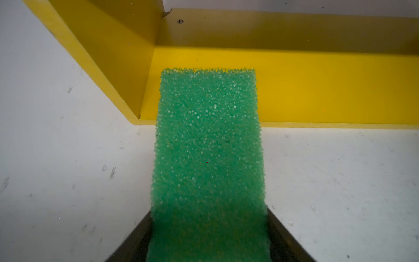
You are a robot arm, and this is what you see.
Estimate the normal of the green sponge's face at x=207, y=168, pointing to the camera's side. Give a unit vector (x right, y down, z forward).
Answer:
[0.07, -0.29, -0.96]
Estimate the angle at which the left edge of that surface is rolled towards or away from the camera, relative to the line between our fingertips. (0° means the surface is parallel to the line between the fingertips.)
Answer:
3° towards
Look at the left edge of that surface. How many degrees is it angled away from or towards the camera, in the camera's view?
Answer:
3° towards
